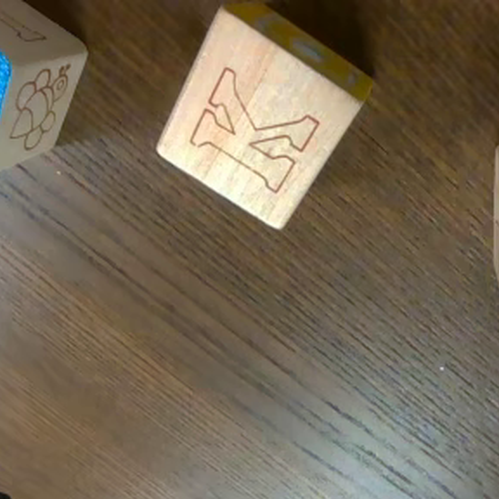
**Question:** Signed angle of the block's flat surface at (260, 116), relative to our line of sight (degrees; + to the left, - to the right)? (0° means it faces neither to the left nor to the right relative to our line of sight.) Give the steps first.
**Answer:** Normal (right, down, forward): (-0.26, 0.36, -0.89)
Result: 14

